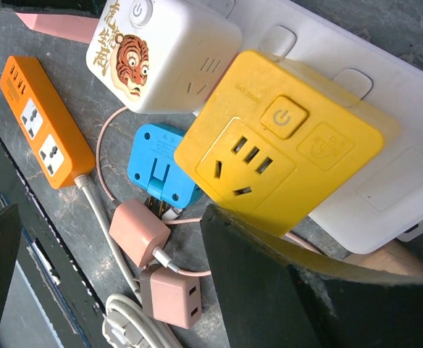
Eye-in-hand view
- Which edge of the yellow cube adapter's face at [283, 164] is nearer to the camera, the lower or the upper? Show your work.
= Normal (right, down, forward): x=-0.47, y=0.17, z=-0.87
Result: The upper edge.
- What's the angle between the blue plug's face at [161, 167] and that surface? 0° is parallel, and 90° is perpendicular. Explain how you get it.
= Normal (right, down, forward): x=-0.45, y=0.15, z=-0.88
Other normal: x=-0.47, y=0.17, z=-0.87
Result: 2°.
